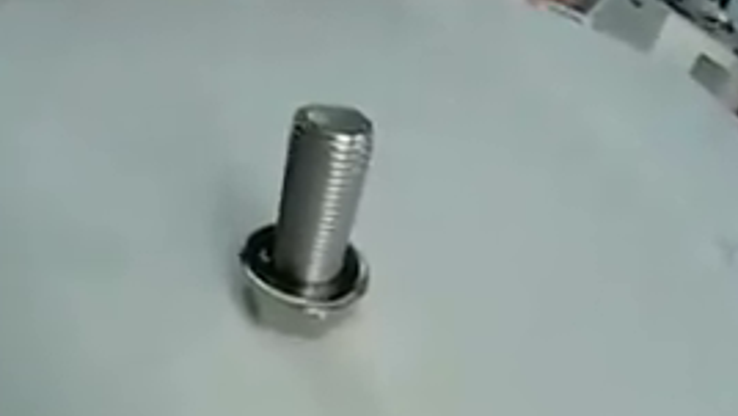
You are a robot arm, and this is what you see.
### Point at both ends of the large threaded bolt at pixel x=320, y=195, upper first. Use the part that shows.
x=337, y=105 and x=302, y=286

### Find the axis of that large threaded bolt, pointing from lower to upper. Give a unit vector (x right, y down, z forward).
[0.24, -0.82, -0.52]

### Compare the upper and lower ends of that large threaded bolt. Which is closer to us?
Upper

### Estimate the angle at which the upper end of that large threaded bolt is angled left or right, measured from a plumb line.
0 degrees

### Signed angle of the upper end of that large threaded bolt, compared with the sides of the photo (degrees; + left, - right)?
-11

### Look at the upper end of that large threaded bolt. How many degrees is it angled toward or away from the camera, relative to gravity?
3 degrees away

